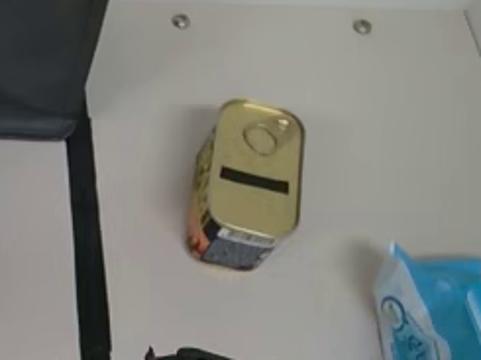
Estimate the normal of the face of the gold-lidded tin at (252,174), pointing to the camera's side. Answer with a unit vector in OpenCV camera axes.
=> x=0.34, y=-0.57, z=-0.75
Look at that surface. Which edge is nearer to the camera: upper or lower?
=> the lower edge
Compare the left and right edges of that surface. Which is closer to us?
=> the left edge
